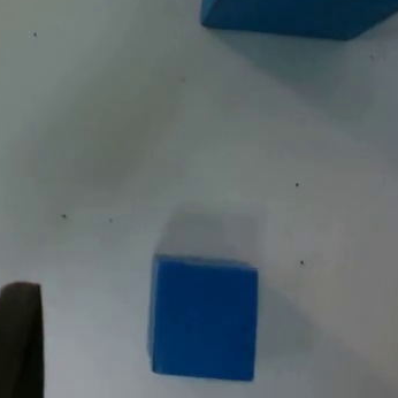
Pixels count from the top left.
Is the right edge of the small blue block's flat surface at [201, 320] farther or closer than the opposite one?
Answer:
farther
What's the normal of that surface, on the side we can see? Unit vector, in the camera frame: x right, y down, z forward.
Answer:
[0.15, -0.01, -0.99]
